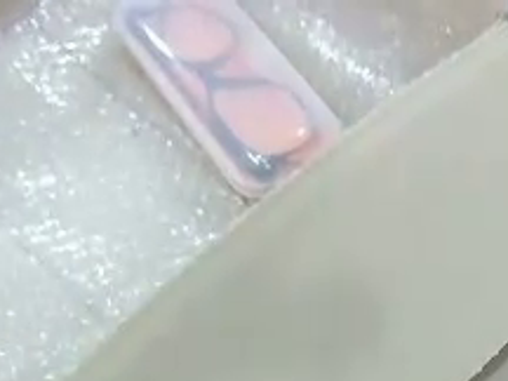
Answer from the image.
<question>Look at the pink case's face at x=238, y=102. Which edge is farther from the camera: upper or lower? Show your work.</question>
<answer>Normal (right, down, forward): x=-0.07, y=-0.54, z=-0.84
Result: upper</answer>
